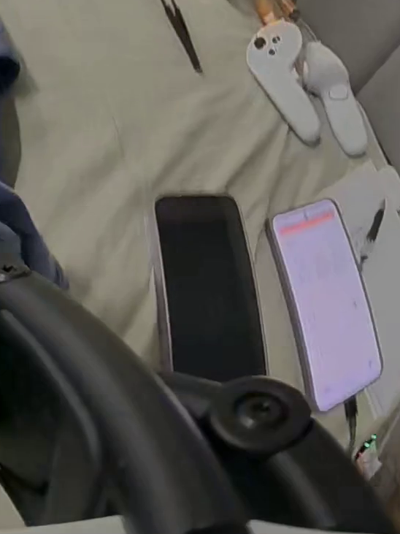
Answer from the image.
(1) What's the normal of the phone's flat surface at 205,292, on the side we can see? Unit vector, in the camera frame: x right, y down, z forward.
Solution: x=0.57, y=-0.25, z=-0.78
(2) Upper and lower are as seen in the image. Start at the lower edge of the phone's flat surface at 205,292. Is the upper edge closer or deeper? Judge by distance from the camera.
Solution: deeper
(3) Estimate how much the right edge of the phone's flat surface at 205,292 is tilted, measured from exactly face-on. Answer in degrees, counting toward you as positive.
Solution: -37
